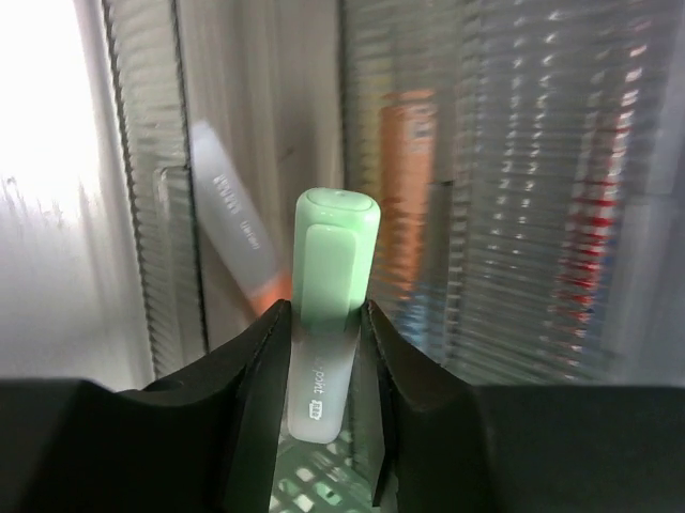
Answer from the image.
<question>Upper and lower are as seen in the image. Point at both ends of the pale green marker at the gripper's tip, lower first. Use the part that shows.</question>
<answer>[310, 441] and [340, 190]</answer>
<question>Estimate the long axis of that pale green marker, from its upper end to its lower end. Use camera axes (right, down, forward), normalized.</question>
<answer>(-0.12, 0.86, 0.50)</answer>
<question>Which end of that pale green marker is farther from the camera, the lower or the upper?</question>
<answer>the lower end</answer>
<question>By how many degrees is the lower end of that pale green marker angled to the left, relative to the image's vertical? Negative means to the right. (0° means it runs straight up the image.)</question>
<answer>7</answer>
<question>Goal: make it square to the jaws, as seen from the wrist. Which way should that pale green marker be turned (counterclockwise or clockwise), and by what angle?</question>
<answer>turn it counterclockwise by 7°</answer>
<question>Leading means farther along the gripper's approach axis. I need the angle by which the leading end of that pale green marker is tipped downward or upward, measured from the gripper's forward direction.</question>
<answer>upward by 70°</answer>
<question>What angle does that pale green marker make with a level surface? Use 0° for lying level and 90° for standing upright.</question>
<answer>14°</answer>
